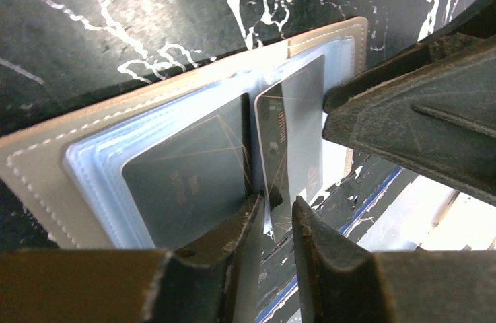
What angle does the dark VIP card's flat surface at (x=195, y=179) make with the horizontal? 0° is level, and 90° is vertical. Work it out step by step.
Normal (right, down, forward): [0.62, 0.40, -0.68]
Up: [0.61, 0.44, -0.66]
Result: 3 deg.
